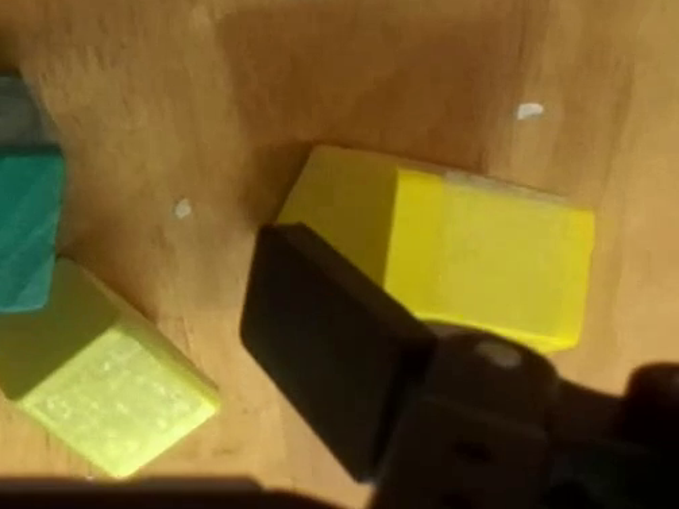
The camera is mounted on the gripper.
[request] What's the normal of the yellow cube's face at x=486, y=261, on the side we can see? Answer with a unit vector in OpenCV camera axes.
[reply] [0.60, -0.02, -0.80]
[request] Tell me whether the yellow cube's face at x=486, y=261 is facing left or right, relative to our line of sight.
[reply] Right.
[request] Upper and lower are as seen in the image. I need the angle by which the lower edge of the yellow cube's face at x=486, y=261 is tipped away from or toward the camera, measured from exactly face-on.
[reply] Toward the camera by 2 degrees.
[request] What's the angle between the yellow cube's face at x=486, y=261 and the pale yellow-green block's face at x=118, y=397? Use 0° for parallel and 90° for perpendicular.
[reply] 36 degrees.
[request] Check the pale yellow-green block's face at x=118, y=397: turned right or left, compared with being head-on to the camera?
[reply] Right.
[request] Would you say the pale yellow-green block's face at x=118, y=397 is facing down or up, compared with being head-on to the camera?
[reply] Down.
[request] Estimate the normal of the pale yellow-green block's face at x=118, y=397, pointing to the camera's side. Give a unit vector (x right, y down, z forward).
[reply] [0.39, 0.55, -0.74]
